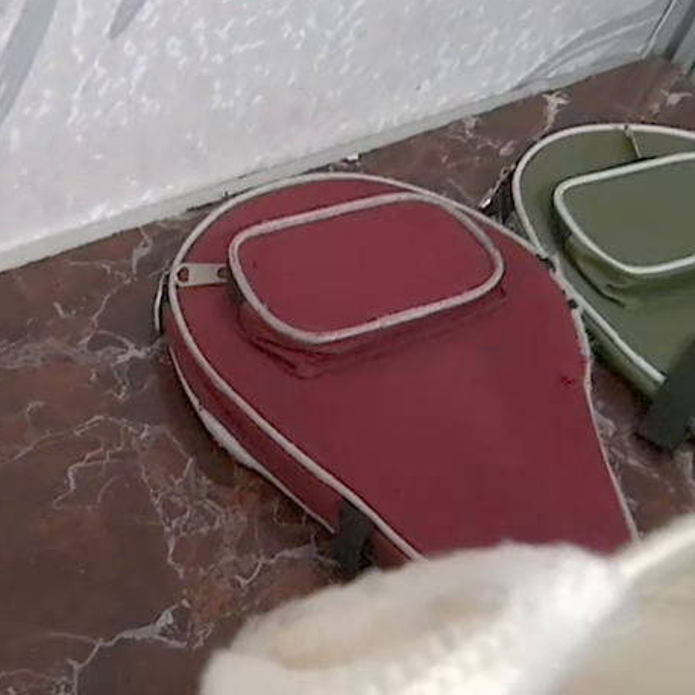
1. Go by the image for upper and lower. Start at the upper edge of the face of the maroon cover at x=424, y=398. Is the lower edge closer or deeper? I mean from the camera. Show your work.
Normal (right, down, forward): [0.20, -0.64, -0.75]
Result: closer
